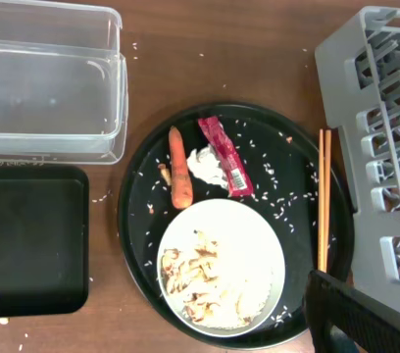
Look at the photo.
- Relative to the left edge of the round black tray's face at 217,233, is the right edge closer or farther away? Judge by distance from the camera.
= farther away
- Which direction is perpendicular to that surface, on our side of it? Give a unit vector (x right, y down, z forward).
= [0.27, -0.28, -0.92]
